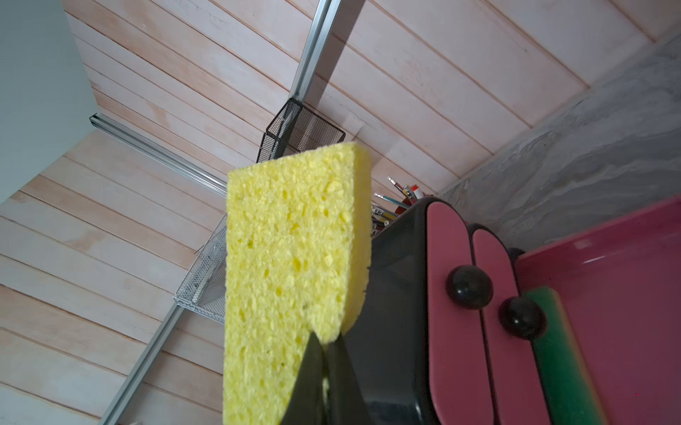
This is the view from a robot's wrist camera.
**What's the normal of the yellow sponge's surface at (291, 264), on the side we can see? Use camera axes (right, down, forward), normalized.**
x=-0.56, y=-0.09, z=-0.82

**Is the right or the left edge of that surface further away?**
left

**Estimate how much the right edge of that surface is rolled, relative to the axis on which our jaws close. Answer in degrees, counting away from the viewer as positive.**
-37

